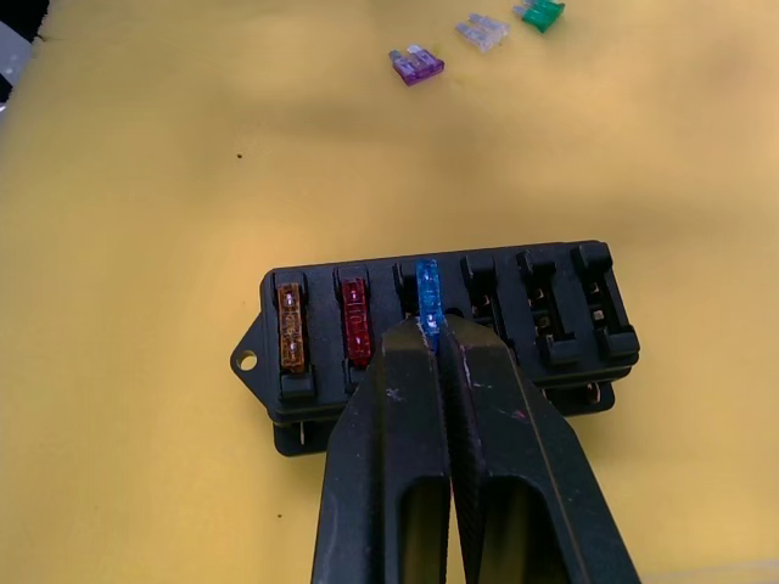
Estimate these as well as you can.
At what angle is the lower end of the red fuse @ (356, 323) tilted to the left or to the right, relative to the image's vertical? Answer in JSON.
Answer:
{"direction": "right", "degrees": 6}
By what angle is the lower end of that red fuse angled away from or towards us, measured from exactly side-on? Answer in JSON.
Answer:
{"direction": "towards", "degrees": 20}
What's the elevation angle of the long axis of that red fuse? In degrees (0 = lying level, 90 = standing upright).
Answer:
1 degree
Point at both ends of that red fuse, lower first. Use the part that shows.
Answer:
(361, 368) and (352, 278)
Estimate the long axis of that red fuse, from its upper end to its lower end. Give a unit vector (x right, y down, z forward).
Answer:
(0.12, 0.92, -0.39)
